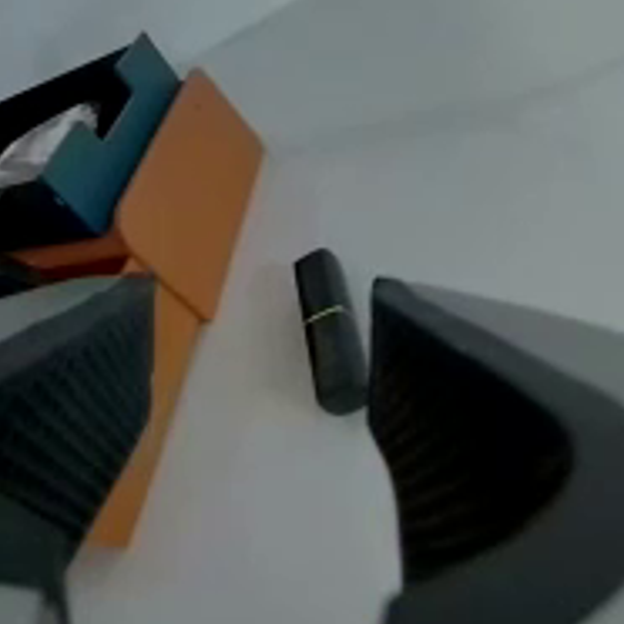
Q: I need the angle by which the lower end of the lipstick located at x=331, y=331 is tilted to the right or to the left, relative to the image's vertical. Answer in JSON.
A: {"direction": "right", "degrees": 11}
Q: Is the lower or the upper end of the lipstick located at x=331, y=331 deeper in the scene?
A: The upper end.
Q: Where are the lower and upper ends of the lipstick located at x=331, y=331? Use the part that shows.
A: x=347, y=415 and x=315, y=250
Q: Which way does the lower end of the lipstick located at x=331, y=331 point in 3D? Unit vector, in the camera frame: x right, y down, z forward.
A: x=0.14, y=0.83, z=-0.53
